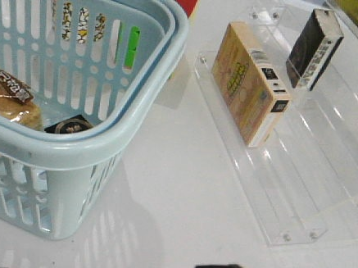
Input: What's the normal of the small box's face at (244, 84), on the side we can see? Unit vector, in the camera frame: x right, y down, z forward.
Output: x=-0.93, y=0.03, z=-0.36
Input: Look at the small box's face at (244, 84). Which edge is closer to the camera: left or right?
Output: right
